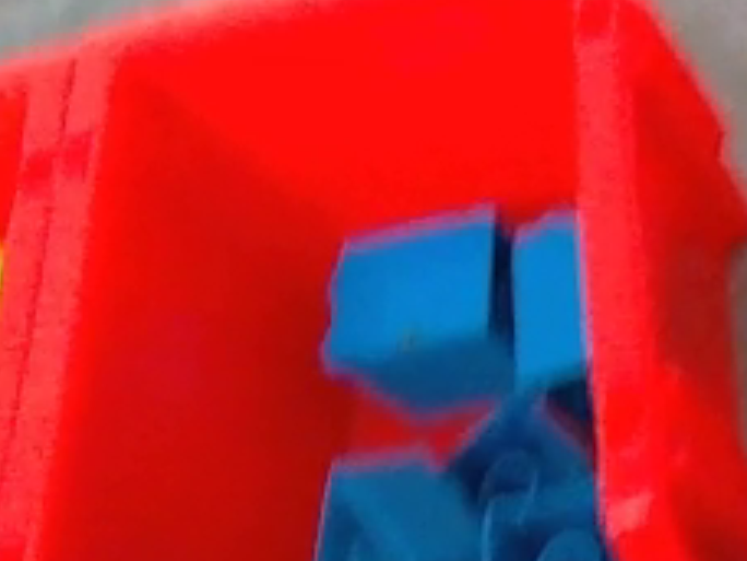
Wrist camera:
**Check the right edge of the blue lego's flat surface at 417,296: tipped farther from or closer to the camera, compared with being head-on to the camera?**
Closer to the camera

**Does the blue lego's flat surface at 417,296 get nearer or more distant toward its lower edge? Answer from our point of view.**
Nearer

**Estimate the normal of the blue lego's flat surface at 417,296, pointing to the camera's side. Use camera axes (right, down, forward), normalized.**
x=-0.56, y=-0.47, z=-0.68

